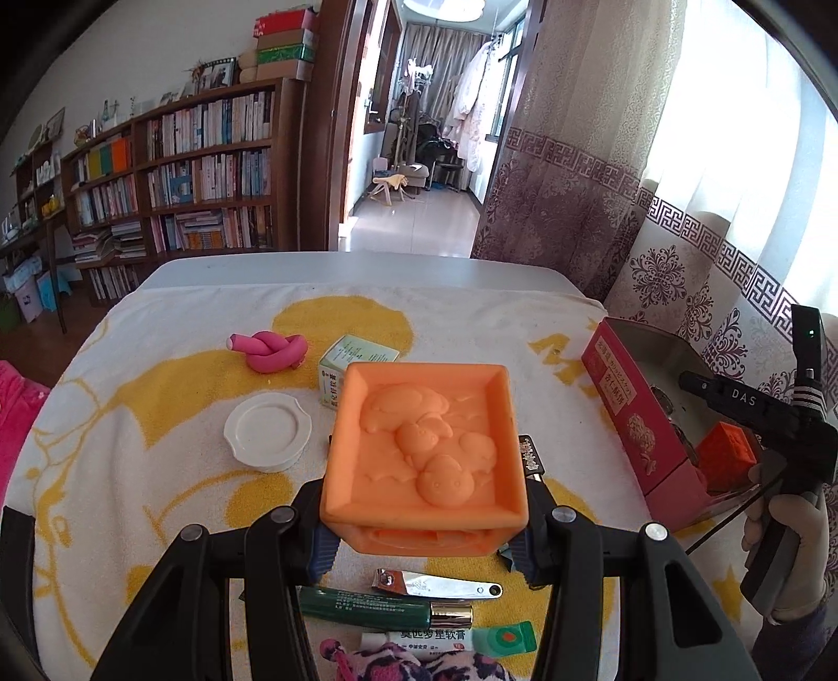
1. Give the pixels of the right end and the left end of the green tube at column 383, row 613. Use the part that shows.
column 472, row 616 and column 296, row 597
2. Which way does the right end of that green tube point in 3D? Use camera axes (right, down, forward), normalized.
x=0.99, y=0.15, z=0.04
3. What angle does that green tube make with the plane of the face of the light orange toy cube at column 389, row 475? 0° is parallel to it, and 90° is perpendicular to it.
7°.
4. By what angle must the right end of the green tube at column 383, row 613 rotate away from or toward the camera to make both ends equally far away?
Turn it toward the camera by 2°.
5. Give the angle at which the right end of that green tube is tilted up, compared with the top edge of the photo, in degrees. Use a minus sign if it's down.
-6
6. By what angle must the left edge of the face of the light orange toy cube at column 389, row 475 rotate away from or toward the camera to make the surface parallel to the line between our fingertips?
0°.
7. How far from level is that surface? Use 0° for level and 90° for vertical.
10°.
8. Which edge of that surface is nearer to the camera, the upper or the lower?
Lower.
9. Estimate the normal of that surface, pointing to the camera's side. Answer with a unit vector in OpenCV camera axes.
x=0.01, y=-0.73, z=-0.69
